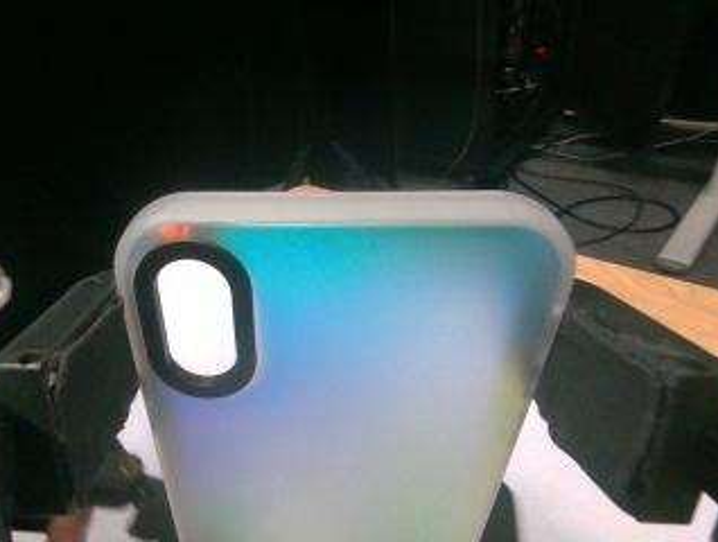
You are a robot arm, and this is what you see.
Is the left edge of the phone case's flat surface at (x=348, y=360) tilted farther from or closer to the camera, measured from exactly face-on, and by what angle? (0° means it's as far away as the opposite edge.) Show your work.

Normal (right, down, forward): x=0.11, y=0.46, z=-0.88
Result: 6° closer

